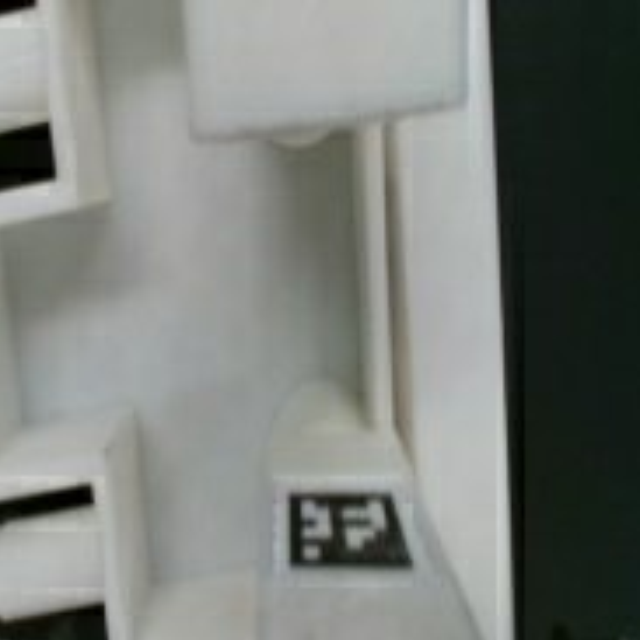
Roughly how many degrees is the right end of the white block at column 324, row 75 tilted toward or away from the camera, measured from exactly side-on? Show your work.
Ends: right column 464, row 64; left column 190, row 83
Axis, left to right (right, down, forward): [1.00, -0.03, 0.05]
Result: Away by 4°.
